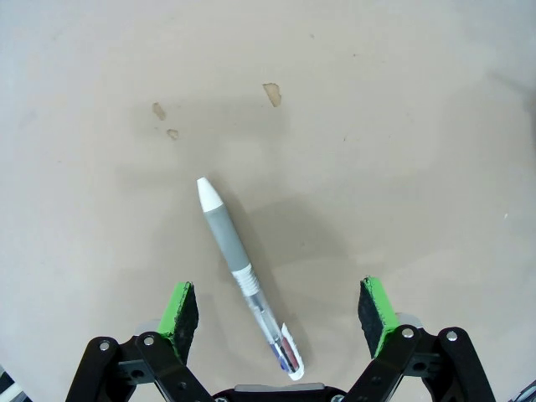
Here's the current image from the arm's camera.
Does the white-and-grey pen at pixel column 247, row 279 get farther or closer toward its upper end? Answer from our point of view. Closer
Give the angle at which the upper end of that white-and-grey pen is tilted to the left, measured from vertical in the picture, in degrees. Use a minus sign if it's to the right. 27
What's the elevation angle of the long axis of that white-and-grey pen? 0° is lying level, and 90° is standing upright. 1 degree
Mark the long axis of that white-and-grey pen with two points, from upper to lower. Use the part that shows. column 198, row 179 and column 300, row 378
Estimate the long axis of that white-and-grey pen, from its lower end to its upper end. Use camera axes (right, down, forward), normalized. [-0.38, -0.89, -0.23]
